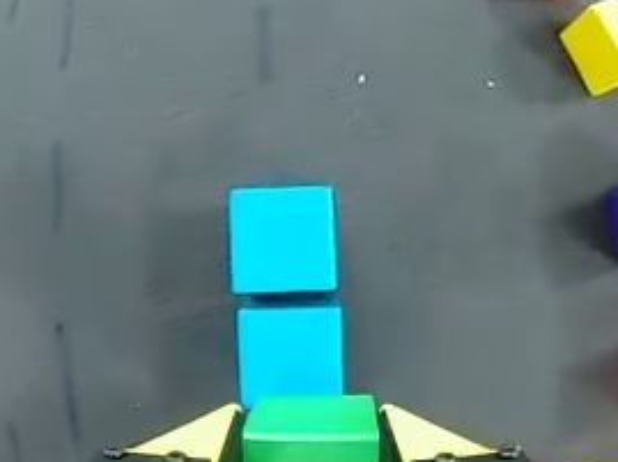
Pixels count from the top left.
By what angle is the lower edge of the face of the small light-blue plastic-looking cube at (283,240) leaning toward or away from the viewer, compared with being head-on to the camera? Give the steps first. Normal (right, down, forward): (-0.03, -0.05, -1.00)
Result: 2 deg toward the viewer.
